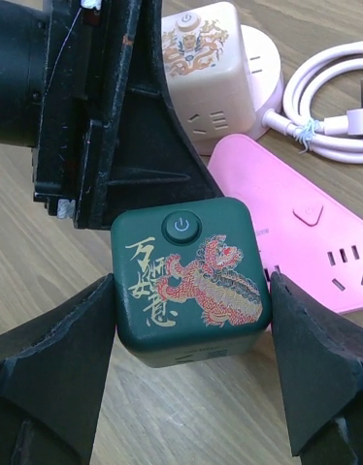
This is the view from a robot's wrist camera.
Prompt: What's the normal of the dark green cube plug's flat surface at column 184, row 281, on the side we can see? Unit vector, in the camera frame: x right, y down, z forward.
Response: [-0.02, -0.40, -0.92]

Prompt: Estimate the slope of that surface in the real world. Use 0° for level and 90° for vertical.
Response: 18 degrees

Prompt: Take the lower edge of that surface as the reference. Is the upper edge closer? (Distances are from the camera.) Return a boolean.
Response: false

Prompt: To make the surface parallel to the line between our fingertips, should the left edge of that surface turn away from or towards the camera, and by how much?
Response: turn it 3 degrees away from the camera

